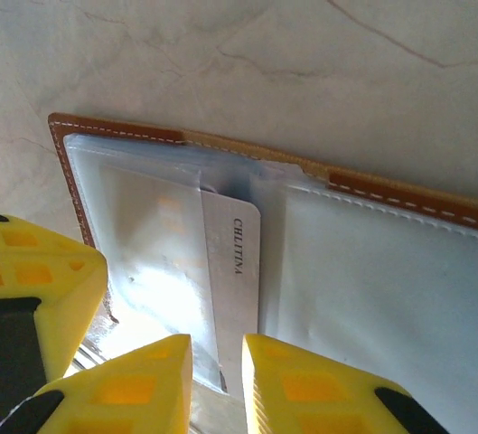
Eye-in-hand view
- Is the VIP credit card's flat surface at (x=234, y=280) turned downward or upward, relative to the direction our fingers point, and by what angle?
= 7° down
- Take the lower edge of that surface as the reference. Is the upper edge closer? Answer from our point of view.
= yep
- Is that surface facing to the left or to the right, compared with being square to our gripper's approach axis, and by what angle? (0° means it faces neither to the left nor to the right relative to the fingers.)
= 32° left
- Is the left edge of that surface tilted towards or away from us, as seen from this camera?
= away
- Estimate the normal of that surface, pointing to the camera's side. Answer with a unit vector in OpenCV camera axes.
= [-0.47, 0.47, -0.75]
